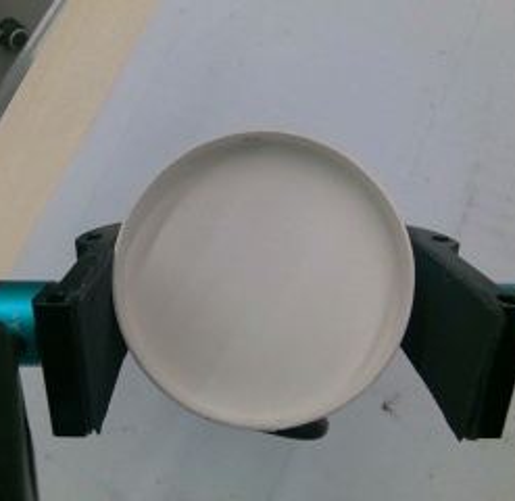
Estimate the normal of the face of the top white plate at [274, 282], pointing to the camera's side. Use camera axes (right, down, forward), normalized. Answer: x=0.04, y=-0.13, z=-0.99
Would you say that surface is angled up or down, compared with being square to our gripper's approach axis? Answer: up
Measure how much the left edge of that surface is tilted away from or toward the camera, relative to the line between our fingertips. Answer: 2° away from the camera
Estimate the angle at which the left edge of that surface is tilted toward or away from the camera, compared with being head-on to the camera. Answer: 4° toward the camera
